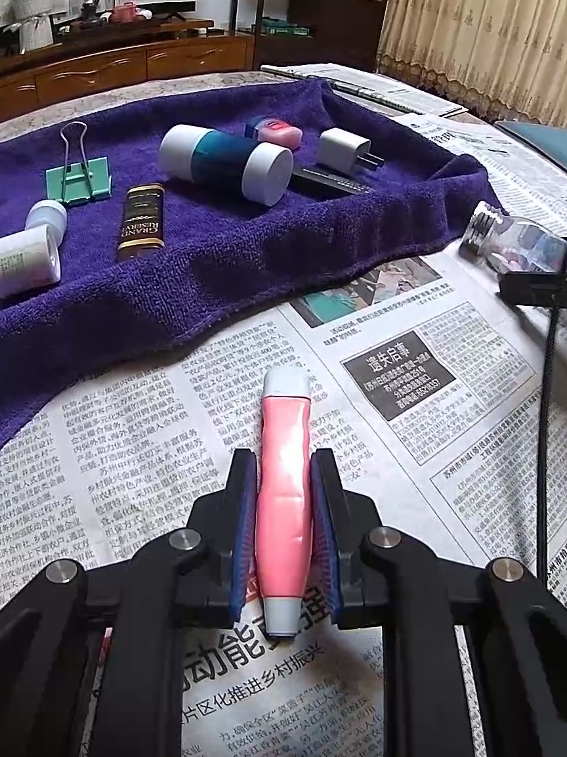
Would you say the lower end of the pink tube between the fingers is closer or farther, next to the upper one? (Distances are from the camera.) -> Closer
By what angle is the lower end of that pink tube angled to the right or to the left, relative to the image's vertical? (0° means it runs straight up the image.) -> To the left by 1°
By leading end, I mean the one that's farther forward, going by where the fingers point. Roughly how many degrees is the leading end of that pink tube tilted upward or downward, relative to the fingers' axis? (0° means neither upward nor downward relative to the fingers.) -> Upward by 42°
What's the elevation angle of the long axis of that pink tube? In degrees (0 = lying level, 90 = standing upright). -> 5°
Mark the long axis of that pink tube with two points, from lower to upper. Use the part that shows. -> x=280, y=636 and x=286, y=366
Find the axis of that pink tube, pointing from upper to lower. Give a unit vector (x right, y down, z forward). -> [-0.02, 0.86, -0.50]
